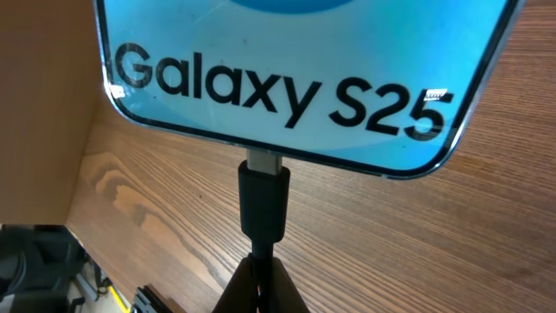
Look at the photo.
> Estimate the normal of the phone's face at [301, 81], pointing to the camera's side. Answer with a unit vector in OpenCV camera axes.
x=-0.20, y=0.37, z=-0.91
